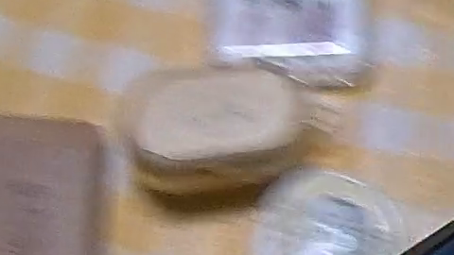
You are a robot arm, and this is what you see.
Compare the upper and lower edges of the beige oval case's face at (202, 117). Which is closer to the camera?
The lower edge.
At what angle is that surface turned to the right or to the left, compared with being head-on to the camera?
To the left by 7°.
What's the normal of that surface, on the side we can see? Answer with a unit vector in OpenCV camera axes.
[-0.08, -0.34, -0.94]
